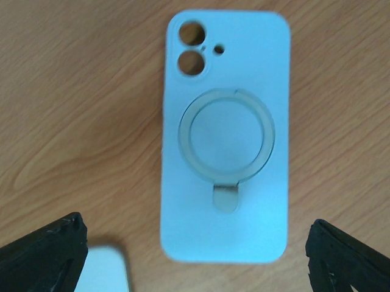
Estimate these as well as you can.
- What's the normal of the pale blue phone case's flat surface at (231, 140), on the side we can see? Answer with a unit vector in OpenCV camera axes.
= (0.01, -0.02, -1.00)
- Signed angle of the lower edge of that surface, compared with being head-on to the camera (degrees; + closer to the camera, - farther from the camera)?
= 2
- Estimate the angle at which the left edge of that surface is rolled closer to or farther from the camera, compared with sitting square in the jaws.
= closer by 2 degrees
